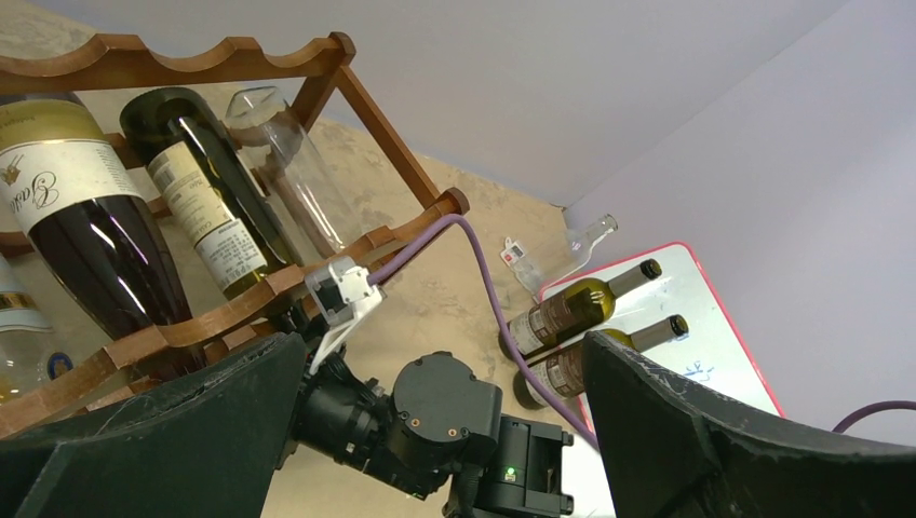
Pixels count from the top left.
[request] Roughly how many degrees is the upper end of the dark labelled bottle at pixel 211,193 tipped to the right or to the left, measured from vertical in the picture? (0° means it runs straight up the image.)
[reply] 30 degrees to the left
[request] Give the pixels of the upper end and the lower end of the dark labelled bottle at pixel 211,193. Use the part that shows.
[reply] 152,90 and 262,283
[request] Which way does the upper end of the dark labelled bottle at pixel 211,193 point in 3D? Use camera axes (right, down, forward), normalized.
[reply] (-0.51, -0.86, 0.03)
